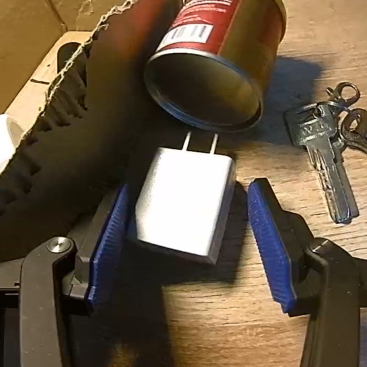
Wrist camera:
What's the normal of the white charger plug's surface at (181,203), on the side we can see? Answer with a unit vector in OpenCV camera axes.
x=-0.20, y=-0.38, z=-0.90

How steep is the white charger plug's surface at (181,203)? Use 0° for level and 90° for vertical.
2°

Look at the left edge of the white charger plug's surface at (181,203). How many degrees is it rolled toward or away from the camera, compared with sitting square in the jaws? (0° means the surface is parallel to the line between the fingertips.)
Away by 11°

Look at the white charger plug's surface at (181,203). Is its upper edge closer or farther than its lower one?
Farther

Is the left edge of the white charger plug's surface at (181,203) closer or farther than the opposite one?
Farther

